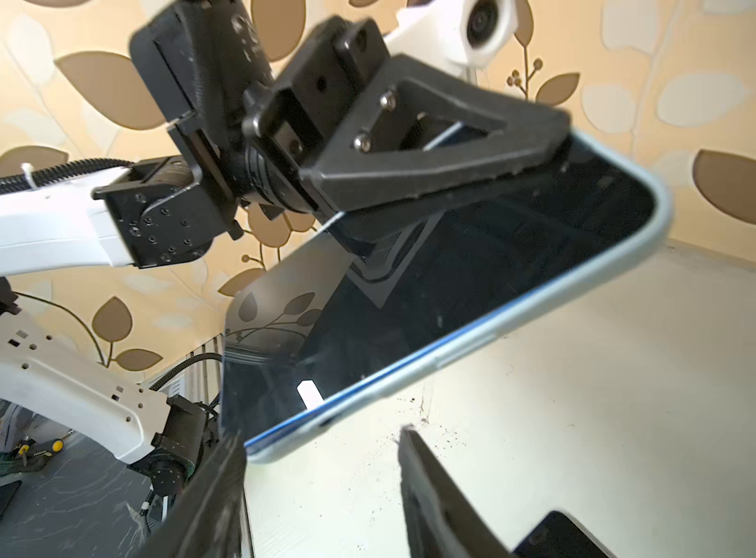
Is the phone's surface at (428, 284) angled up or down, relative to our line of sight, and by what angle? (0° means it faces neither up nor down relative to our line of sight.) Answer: 34 degrees up
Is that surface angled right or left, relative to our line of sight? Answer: Left
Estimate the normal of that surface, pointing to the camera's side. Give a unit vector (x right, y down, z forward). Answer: (-0.47, -0.54, -0.70)
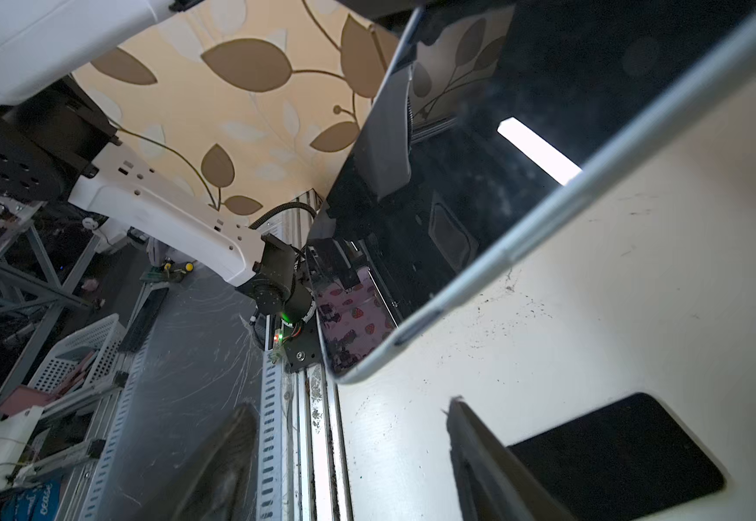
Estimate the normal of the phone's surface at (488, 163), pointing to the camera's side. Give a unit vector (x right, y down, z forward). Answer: (-0.82, -0.08, -0.57)
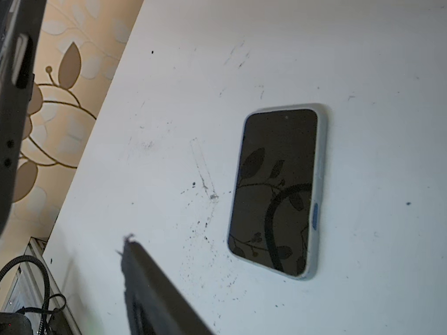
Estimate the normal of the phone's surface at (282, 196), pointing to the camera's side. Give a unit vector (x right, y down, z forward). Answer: (-0.58, -0.30, -0.76)
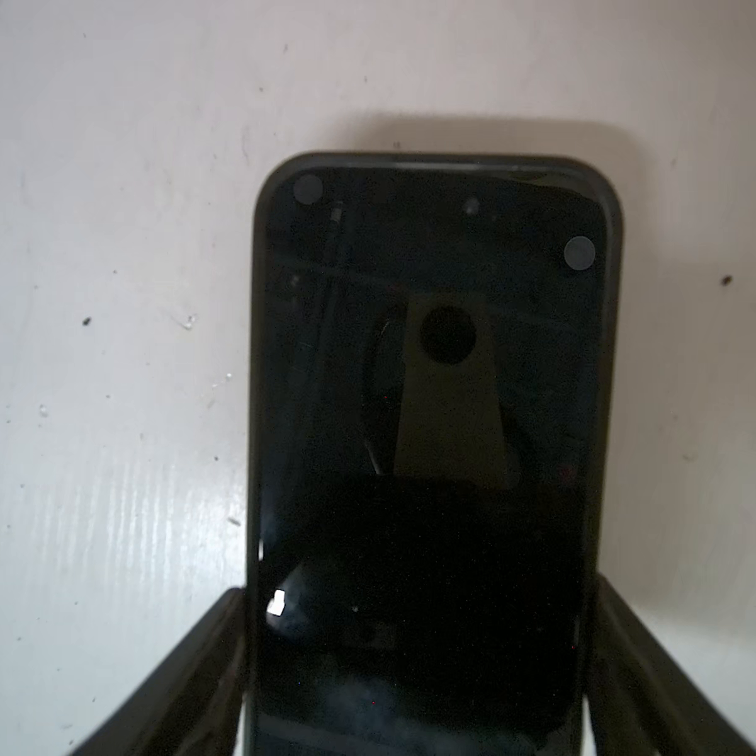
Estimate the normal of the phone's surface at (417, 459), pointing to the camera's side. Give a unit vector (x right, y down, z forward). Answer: (-0.16, 0.06, -0.98)
